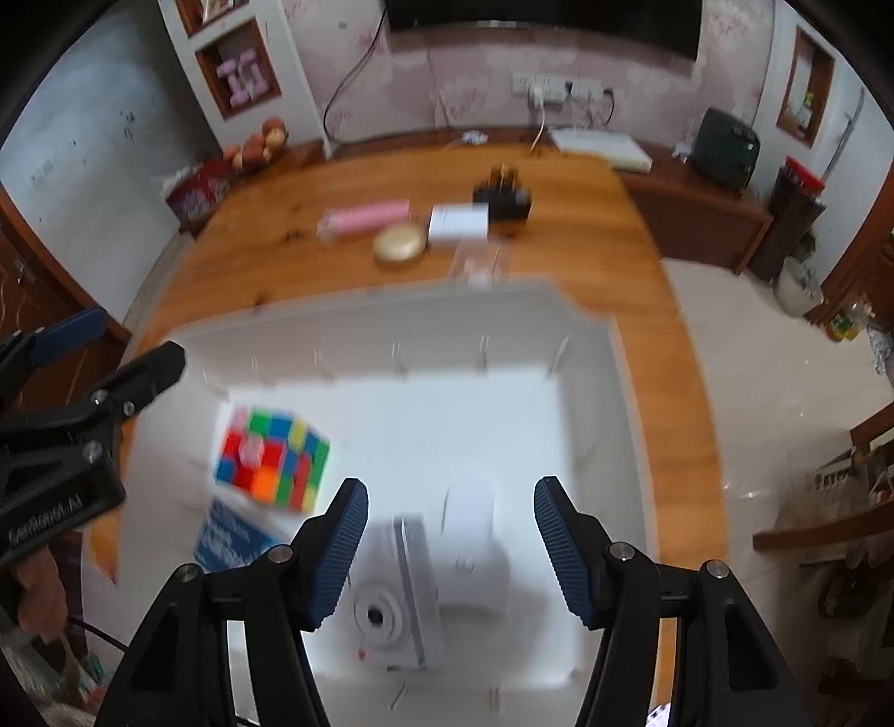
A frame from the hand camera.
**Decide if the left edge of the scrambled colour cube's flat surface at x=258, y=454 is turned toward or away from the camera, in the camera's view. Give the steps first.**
Normal (right, down, forward): [-0.11, -0.49, -0.86]
Result: away

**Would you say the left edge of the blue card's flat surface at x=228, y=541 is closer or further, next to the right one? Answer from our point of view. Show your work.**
Normal (right, down, forward): [-0.10, -0.50, -0.86]
Result: further

